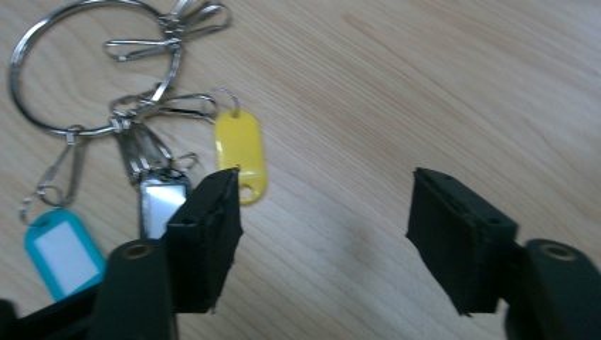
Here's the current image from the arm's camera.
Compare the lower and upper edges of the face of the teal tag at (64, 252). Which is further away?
upper
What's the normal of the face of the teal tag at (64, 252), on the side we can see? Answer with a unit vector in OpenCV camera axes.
[0.09, -0.36, -0.93]
